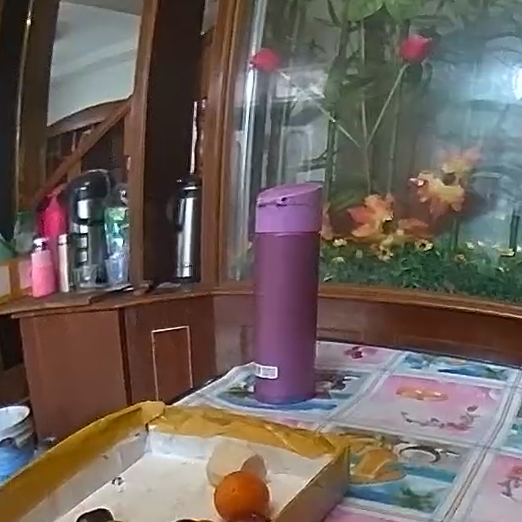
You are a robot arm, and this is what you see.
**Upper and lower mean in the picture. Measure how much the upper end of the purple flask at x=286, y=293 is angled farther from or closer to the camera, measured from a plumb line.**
0 degrees.

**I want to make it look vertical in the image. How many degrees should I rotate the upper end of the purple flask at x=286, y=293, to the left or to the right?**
0 degrees.

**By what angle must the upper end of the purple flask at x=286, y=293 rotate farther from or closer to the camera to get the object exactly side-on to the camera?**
Turn it farther from the camera by 7 degrees.

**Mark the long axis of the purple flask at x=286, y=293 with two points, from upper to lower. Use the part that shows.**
x=287, y=183 and x=288, y=404

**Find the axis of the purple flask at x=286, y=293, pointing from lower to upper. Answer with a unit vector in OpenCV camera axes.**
[-0.04, -1.00, -0.07]

